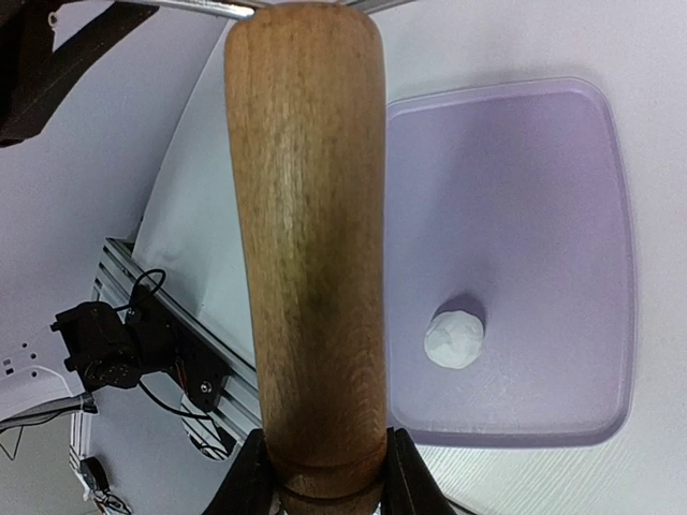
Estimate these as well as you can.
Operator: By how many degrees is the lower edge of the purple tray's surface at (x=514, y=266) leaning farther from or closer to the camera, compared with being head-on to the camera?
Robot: 1° closer
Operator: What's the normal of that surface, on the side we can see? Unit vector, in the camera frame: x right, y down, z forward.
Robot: (-0.43, -0.05, -0.90)
